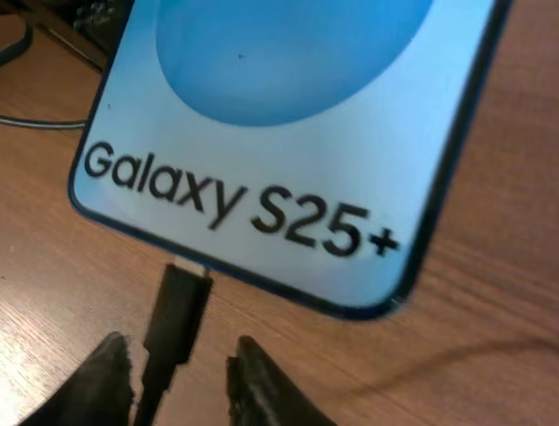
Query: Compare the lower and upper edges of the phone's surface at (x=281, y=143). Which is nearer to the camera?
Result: Lower
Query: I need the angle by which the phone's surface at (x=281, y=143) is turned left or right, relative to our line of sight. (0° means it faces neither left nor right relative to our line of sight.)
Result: 13 degrees left
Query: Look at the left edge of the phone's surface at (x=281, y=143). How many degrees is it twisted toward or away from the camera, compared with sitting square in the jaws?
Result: 25 degrees away
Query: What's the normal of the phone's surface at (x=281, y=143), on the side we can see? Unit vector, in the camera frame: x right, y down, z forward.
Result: [-0.20, -0.20, -0.96]
